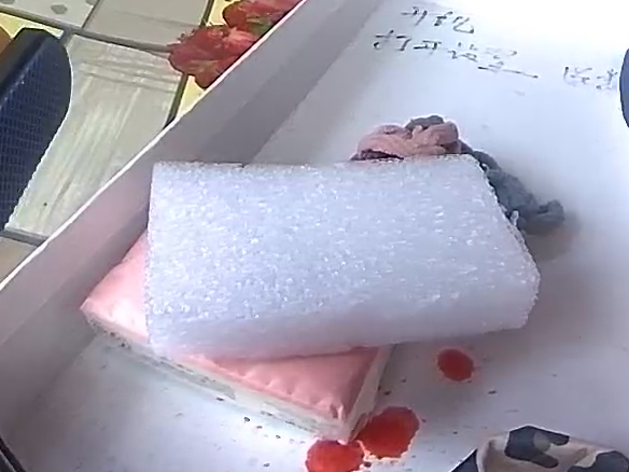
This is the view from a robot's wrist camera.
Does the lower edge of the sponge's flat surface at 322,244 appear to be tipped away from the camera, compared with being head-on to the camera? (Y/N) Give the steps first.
Normal (right, down, forward): (0.08, -0.59, -0.81)
Result: N

